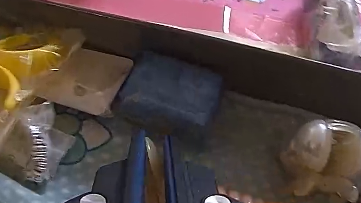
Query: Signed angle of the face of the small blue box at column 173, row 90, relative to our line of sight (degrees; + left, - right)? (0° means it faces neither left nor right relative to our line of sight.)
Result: 4
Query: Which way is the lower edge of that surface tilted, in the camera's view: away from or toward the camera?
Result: Toward the camera
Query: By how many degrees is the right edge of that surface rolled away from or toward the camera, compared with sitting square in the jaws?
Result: 7 degrees toward the camera
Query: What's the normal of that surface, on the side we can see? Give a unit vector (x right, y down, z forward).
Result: [-0.04, -0.45, -0.89]
